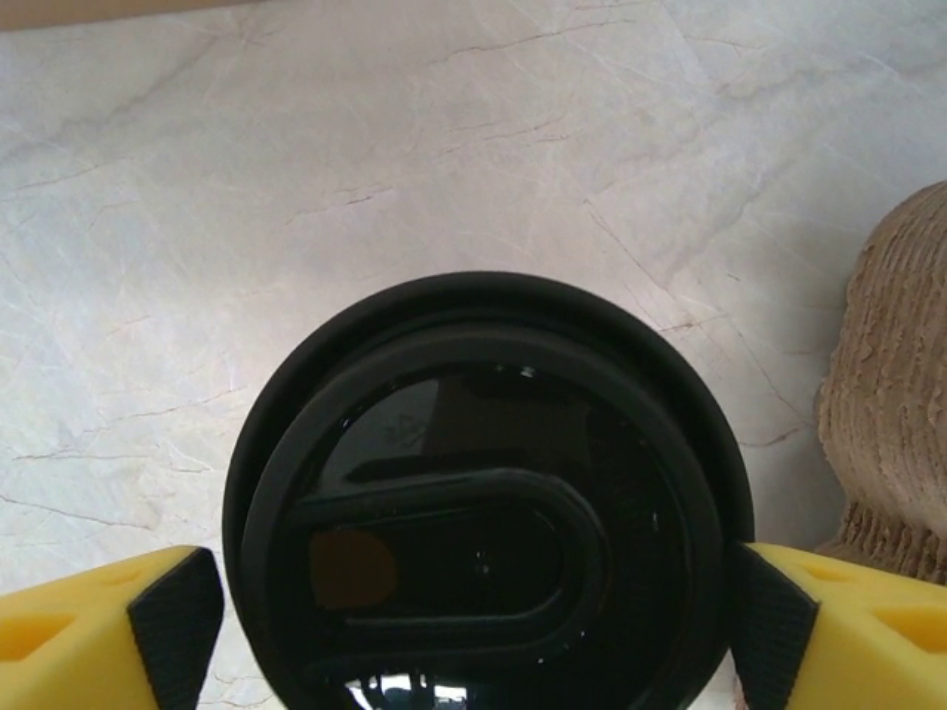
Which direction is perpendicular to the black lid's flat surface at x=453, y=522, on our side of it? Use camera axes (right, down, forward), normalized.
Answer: x=0.00, y=0.07, z=-1.00
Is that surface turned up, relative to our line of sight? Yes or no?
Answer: No.
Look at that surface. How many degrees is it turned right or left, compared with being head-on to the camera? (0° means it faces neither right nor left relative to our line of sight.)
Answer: 2 degrees left.
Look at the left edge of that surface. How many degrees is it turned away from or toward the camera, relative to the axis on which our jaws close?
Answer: 1 degree away.
